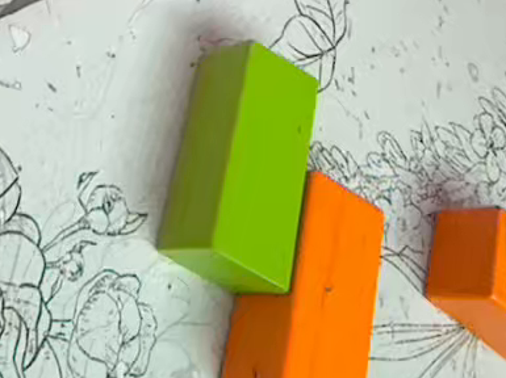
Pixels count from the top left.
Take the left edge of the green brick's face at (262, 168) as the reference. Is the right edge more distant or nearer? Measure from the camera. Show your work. Normal (right, down, forward): [0.59, -0.09, -0.80]
Result: More distant
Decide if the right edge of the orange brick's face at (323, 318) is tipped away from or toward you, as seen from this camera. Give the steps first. Normal (right, down, forward): [0.60, -0.09, -0.80]
Result: Away from me
